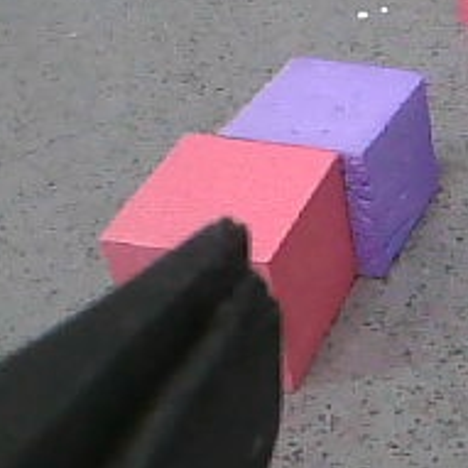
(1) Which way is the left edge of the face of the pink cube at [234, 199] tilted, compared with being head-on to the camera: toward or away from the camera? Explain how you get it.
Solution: Normal (right, down, forward): (-0.18, -0.76, -0.63)
Result: Away.
